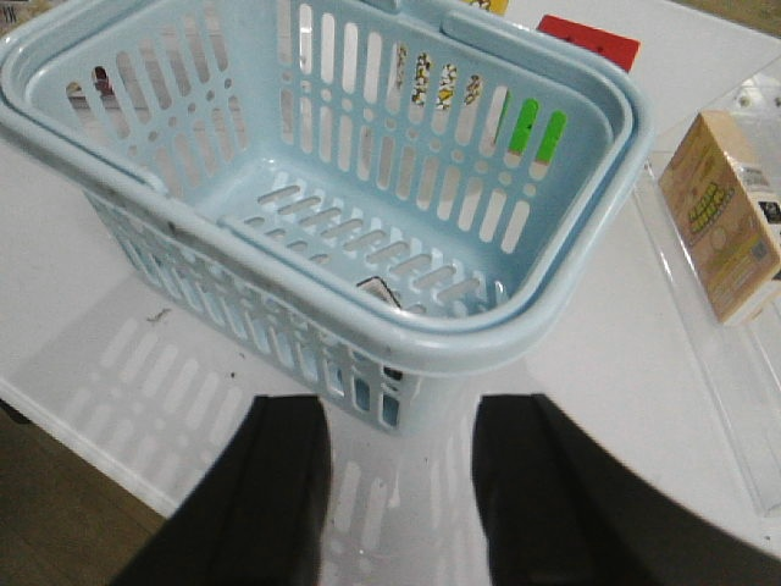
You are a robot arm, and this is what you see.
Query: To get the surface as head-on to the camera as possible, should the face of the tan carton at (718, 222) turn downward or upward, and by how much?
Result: turn it down by 4 degrees
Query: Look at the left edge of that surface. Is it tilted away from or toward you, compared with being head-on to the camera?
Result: away
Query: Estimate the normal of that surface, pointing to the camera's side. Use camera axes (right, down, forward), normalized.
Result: [-0.99, -0.01, -0.11]
